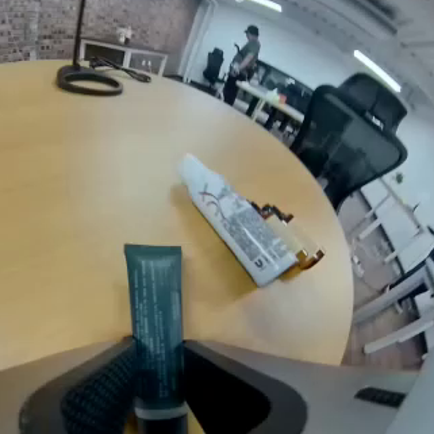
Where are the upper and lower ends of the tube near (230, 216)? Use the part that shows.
(180, 161) and (279, 275)
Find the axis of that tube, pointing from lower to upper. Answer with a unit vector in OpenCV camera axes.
(-0.60, -0.72, 0.34)
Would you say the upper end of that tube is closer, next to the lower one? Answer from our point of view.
nope
